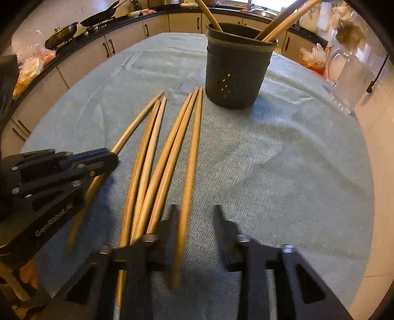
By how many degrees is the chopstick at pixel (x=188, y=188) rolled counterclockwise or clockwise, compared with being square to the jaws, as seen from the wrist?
CW by 8°.
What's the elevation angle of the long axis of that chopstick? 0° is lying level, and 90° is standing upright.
0°.
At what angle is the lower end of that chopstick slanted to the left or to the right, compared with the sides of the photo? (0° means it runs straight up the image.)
Left by 8°.
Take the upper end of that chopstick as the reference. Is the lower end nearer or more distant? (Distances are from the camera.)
Nearer.
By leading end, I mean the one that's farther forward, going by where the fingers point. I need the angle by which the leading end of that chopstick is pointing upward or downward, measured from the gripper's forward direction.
Up by 50°.
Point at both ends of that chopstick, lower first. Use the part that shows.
(x=175, y=288) and (x=202, y=87)
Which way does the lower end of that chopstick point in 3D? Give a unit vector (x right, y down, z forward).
x=-0.11, y=0.87, z=-0.48
